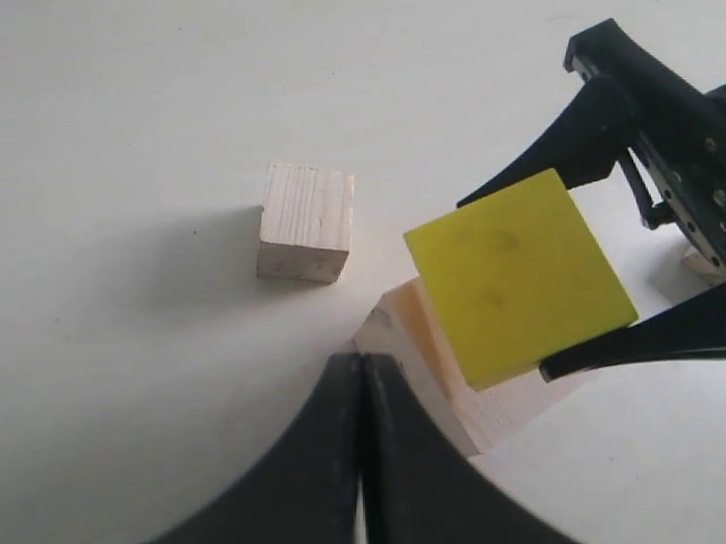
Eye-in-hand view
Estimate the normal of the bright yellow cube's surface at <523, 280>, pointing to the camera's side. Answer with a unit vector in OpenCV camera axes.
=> (-0.21, -0.21, -0.96)
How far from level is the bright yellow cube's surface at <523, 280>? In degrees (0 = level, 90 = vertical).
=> 26°.
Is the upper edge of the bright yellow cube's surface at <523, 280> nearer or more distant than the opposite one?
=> More distant.
